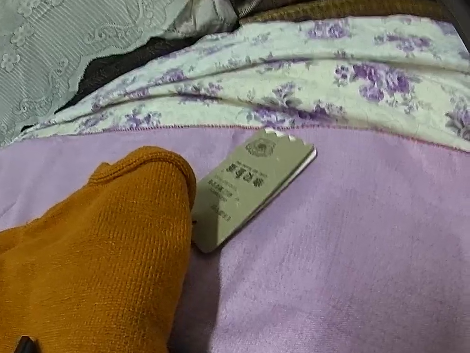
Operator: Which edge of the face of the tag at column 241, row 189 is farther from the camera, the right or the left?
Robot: Left
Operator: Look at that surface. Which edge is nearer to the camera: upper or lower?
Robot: Lower
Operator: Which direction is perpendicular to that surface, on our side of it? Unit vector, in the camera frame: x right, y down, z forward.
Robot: (-0.37, -0.70, -0.61)
